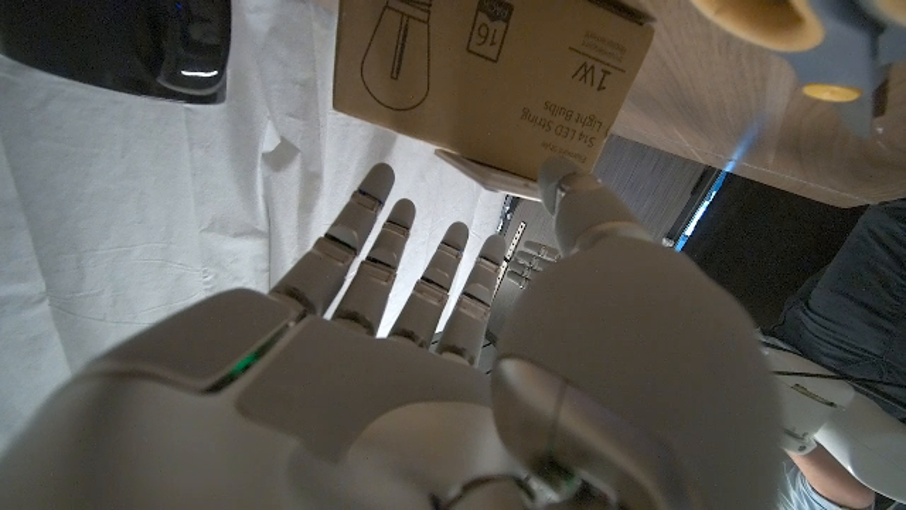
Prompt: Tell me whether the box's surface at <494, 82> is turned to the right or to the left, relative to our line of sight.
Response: right

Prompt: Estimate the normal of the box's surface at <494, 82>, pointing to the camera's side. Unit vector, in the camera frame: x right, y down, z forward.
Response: x=0.08, y=0.42, z=-0.91

